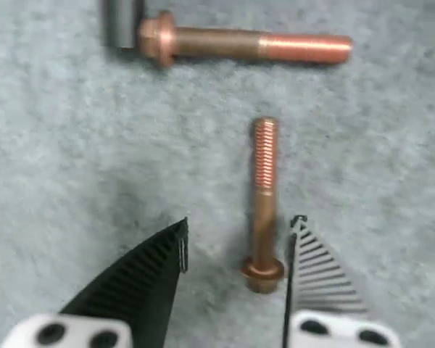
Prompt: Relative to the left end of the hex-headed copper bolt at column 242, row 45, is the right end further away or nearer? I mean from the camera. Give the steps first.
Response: Ends: right column 350, row 52; left column 139, row 38
Axis, left to right (right, down, forward): x=0.97, y=0.15, z=-0.17
Result: Nearer

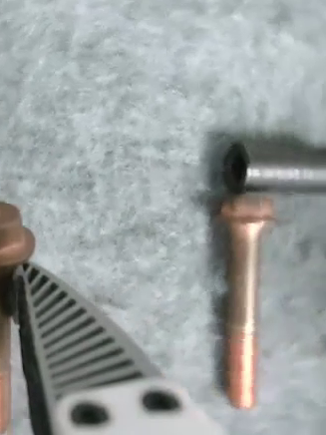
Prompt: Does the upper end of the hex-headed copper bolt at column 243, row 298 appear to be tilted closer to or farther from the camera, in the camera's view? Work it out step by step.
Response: Ends: upper column 245, row 195; lower column 240, row 408
Axis, lower to upper (right, down, forward): x=0.02, y=-1.00, z=-0.09
Result: Closer

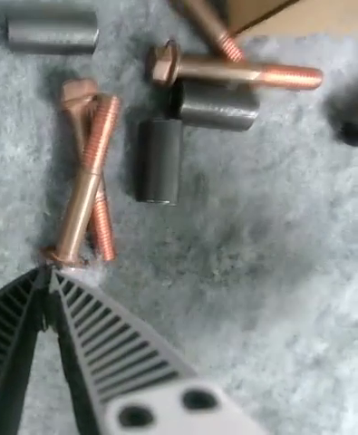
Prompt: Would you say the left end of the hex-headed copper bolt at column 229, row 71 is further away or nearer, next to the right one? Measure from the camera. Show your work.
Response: Ends: left column 147, row 63; right column 322, row 81
Axis, right to left (right, down, forward): x=-0.91, y=-0.03, z=-0.41
Result: Nearer

